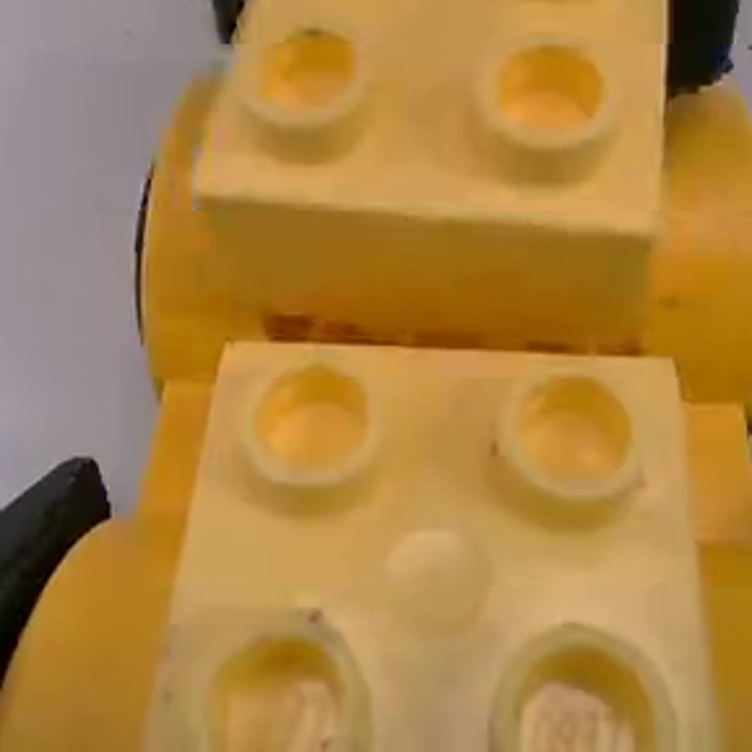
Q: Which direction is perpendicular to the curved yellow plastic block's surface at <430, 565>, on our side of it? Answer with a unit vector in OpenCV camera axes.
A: x=-0.06, y=-0.42, z=-0.91
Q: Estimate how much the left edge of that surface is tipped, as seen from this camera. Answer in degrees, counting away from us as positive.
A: 1
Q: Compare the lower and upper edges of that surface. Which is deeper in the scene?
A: the upper edge
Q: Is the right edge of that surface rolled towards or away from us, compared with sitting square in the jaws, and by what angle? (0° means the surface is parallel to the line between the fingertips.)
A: 1 degree towards us
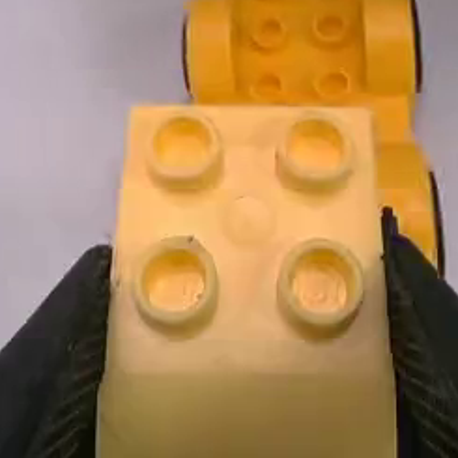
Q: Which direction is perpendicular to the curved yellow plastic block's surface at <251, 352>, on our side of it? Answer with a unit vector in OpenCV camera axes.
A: x=-0.03, y=-0.19, z=-0.98
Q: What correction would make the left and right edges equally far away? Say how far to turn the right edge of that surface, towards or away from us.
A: 0 degrees
